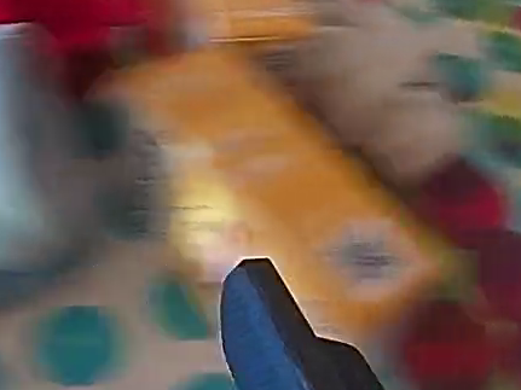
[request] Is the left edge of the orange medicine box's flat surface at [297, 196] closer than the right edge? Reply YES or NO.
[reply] YES
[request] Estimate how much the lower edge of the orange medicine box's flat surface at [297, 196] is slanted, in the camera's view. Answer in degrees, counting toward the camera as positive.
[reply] 37
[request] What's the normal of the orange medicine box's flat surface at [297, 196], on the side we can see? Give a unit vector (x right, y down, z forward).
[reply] (0.17, -0.59, -0.79)
